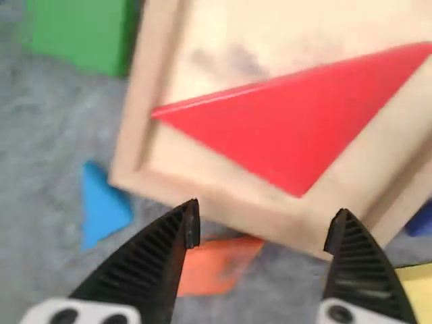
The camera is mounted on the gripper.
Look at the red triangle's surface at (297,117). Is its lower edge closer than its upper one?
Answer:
no
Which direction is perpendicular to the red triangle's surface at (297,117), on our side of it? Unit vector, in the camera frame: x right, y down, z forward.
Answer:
x=-0.13, y=0.48, z=-0.86
